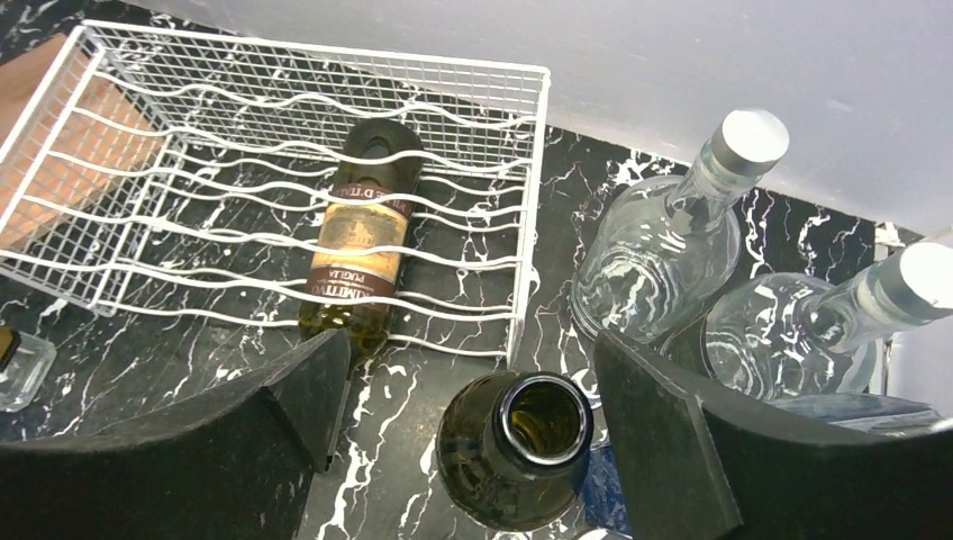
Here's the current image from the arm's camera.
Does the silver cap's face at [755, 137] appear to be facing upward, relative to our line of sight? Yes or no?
yes
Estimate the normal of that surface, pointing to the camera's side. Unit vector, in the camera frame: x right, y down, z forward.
[-0.05, -0.36, -0.93]
